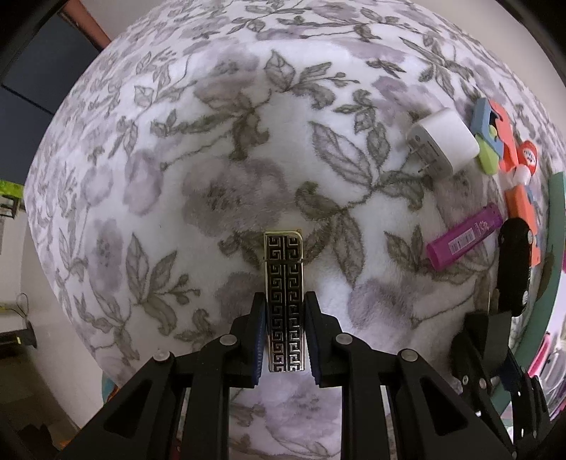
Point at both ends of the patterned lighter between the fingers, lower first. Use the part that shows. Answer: (287,372) and (282,230)
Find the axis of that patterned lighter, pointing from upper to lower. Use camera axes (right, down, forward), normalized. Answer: (0.03, 0.99, -0.10)
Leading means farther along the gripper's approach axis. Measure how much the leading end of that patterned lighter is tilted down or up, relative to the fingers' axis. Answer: up by 72 deg
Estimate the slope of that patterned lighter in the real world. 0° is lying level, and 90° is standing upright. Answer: 2 deg
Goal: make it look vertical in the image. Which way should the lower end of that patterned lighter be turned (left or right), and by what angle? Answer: turn it left by 2 deg
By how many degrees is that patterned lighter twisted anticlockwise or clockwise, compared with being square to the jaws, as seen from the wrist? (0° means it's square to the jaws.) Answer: anticlockwise by 2 deg
